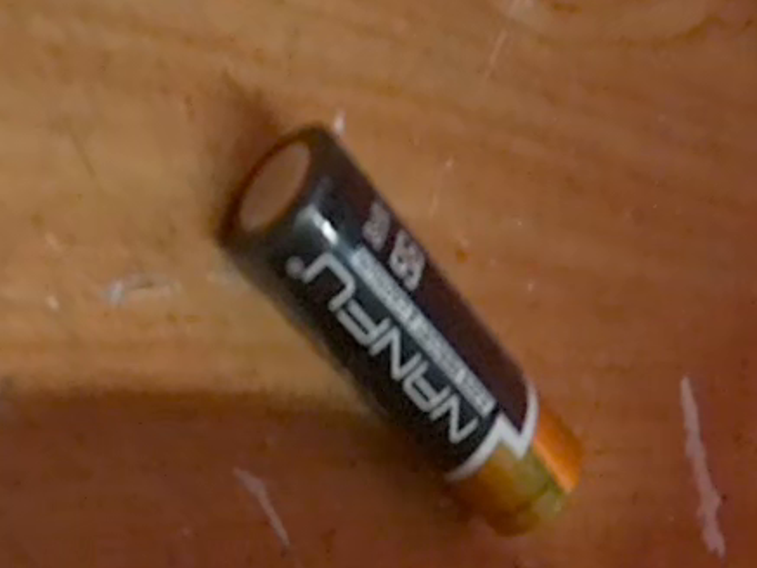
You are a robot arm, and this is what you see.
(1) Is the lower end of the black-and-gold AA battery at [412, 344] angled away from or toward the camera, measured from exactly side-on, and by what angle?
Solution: away from the camera by 31 degrees
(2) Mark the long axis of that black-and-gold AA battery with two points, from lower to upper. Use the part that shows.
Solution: [558, 509] and [255, 168]
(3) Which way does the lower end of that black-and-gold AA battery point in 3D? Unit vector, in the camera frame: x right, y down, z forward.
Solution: [0.63, 0.62, 0.46]
